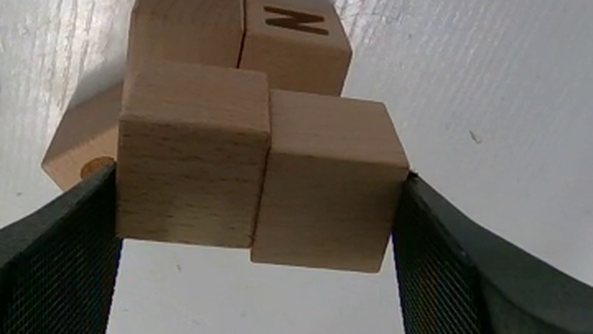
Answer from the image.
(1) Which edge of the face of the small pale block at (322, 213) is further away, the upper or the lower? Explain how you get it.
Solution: Normal (right, down, forward): x=0.04, y=0.54, z=-0.84
Result: Lower.
